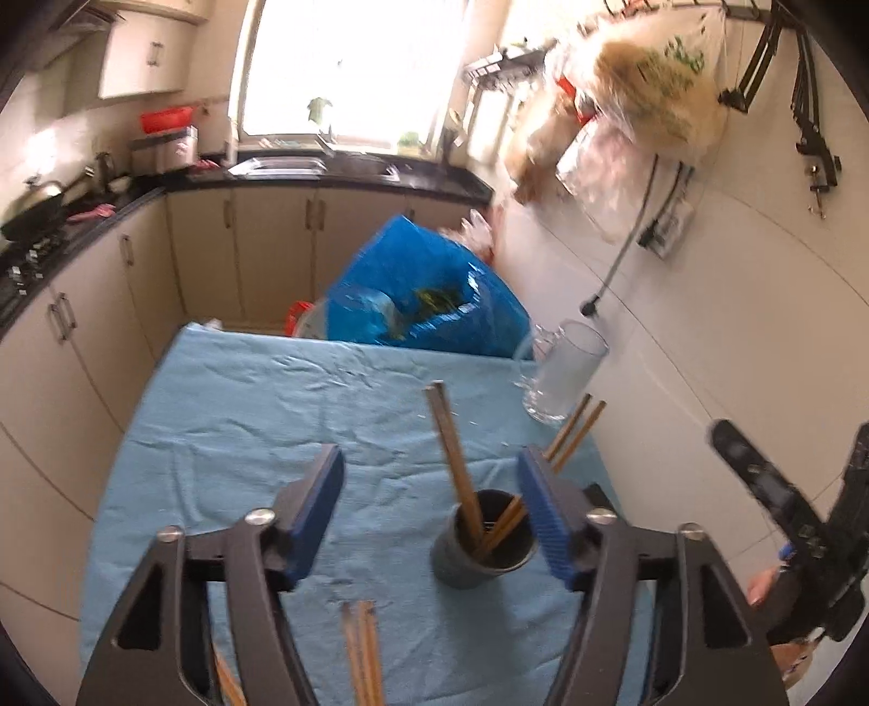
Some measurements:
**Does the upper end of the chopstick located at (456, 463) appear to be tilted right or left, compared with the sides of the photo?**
left

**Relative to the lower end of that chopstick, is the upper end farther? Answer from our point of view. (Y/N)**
N

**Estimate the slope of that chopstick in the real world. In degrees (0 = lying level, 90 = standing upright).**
55 degrees

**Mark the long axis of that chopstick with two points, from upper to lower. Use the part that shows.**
(432, 382) and (481, 544)

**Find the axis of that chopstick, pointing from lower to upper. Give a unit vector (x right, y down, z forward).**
(-0.26, -0.91, -0.32)

